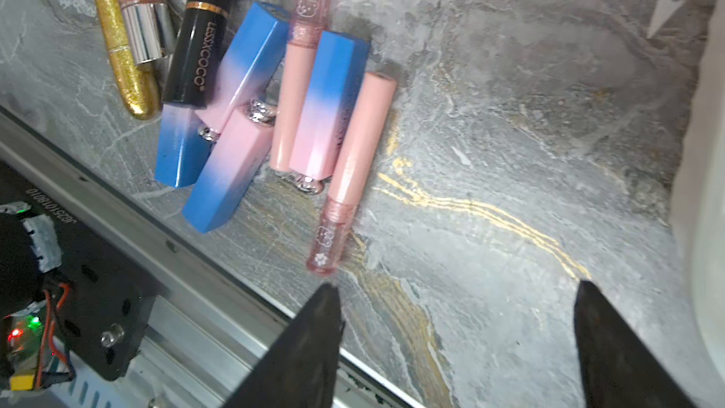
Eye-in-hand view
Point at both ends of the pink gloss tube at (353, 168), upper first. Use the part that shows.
(382, 75) and (320, 274)

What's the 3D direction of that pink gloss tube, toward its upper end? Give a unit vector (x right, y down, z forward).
[0.26, -0.86, -0.44]

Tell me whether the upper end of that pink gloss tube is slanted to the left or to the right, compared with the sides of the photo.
right

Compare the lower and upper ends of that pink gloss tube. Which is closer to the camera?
upper

